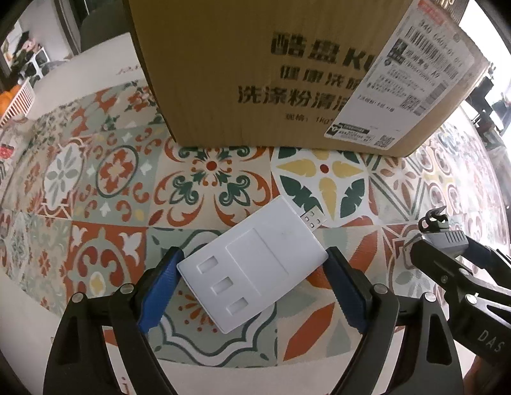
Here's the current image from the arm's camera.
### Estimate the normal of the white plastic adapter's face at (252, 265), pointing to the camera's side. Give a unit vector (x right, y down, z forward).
[0.04, -0.34, -0.94]

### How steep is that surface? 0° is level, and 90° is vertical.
2°

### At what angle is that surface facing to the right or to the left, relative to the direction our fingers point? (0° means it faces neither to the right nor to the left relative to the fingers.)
1° right

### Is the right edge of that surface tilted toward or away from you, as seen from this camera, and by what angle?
1° away

